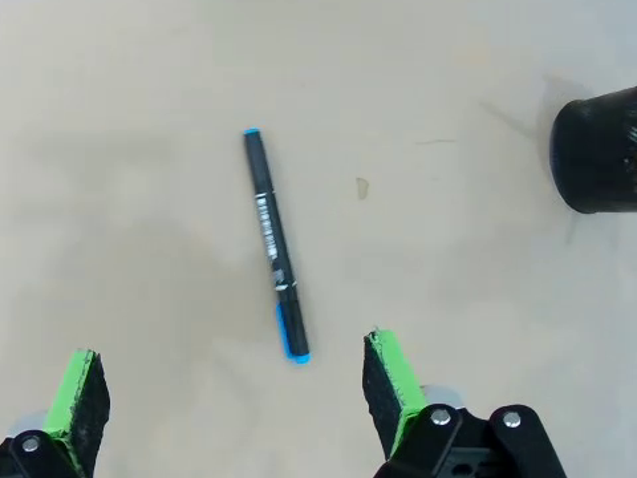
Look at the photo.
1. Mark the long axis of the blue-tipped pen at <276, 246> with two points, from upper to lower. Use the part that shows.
<250, 129> and <299, 364>
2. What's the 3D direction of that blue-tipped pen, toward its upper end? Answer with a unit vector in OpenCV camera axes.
[-0.19, -0.97, -0.12]
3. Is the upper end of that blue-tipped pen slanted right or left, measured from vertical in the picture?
left
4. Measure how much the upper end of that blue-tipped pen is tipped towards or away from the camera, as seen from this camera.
towards by 7 deg
